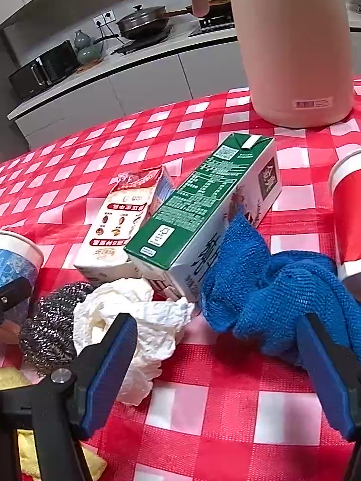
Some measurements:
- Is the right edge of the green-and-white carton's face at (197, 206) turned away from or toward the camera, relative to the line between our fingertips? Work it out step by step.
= Normal (right, down, forward): [-0.30, -0.63, -0.71]
Line between the fingertips: [0.99, 0.00, -0.11]
Result: toward
